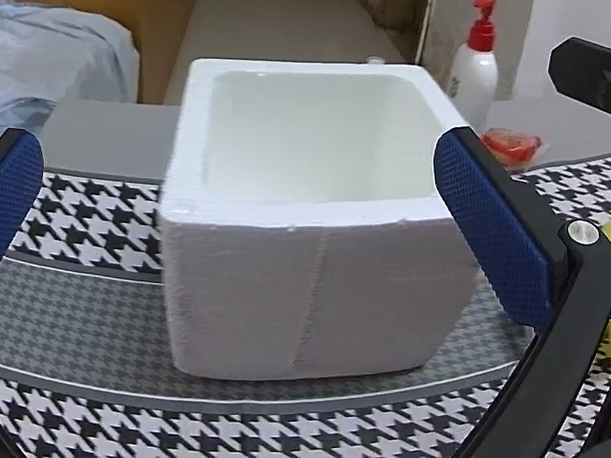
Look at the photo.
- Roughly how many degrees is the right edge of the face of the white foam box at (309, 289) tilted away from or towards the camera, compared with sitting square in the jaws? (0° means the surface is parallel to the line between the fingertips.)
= Towards the camera by 1 degree
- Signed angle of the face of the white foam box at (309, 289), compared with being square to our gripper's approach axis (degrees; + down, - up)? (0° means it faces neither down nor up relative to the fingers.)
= 1
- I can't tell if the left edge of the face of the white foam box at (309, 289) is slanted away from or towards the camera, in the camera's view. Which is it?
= Towards the camera
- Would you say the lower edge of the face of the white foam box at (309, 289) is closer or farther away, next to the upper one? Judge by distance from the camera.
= Farther away
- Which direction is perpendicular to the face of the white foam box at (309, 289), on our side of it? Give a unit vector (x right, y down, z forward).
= (0.12, 0.71, -0.70)
